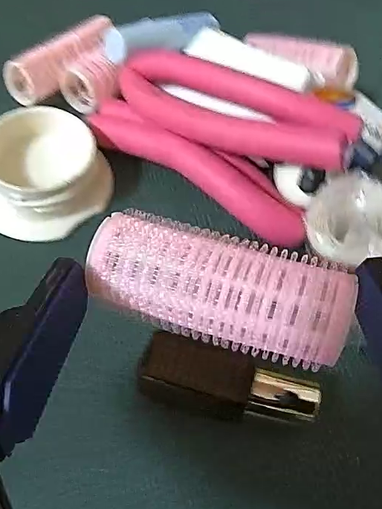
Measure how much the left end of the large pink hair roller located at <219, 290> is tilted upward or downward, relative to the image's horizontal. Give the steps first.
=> Ends: left <89, 245>; right <350, 326>
Result: Up by 17°.
